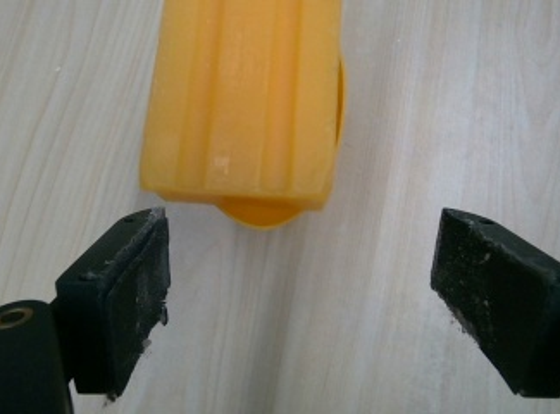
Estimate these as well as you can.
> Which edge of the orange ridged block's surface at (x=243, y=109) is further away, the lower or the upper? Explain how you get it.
Normal (right, down, forward): x=-0.05, y=-0.17, z=-0.98
Result: The upper edge.
